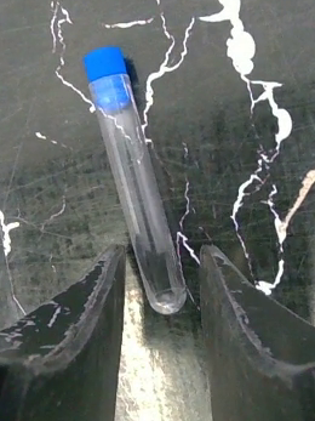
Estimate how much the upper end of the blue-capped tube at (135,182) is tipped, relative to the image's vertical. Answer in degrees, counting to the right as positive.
-14

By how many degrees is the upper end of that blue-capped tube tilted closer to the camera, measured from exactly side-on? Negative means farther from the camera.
0

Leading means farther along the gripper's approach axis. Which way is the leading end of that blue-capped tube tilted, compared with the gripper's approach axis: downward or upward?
Upward.

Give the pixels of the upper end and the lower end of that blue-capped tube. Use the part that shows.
(101,48) and (170,314)

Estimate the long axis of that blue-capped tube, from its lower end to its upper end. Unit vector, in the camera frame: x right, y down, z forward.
[-0.25, -0.97, -0.06]

